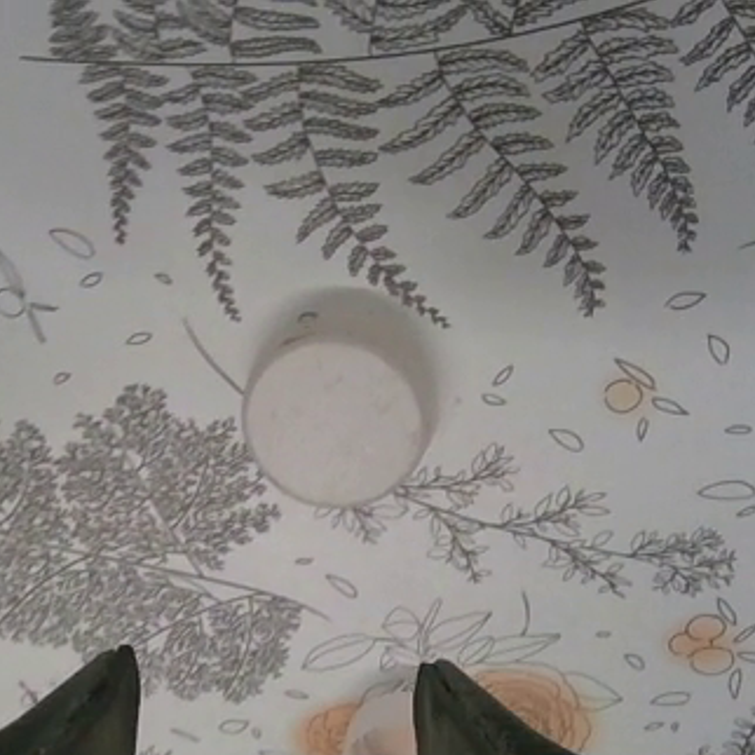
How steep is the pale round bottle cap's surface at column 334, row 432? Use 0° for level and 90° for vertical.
2°
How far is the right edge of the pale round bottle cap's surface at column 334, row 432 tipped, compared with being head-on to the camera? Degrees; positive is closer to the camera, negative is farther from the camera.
6
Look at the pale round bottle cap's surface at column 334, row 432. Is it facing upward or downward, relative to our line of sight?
down
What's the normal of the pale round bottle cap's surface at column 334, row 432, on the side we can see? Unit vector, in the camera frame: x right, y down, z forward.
[-0.06, 0.33, -0.94]
